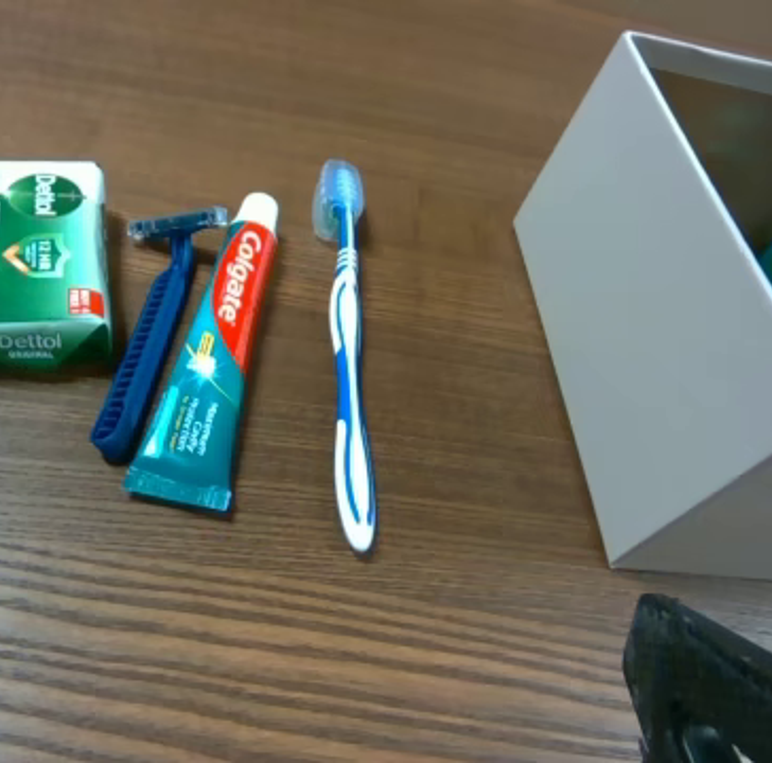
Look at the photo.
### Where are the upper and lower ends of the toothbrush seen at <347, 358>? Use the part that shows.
<337, 159> and <357, 554>

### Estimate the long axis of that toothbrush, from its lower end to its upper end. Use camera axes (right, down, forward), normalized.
[-0.07, -0.84, 0.54]

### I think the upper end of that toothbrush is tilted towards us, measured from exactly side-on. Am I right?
Nope.

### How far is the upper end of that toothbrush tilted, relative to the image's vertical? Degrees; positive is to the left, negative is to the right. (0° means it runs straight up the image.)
3

